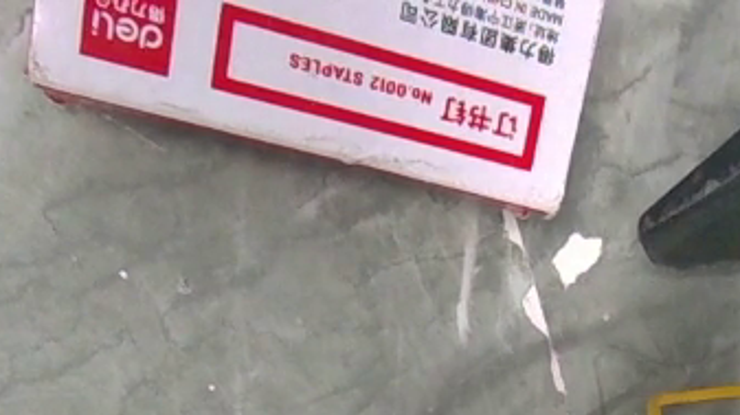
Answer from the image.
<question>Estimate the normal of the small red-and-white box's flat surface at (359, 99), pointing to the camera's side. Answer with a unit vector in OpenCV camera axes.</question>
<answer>x=0.17, y=-0.03, z=-0.98</answer>
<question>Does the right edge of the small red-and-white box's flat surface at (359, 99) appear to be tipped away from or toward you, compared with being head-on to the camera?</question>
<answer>away</answer>
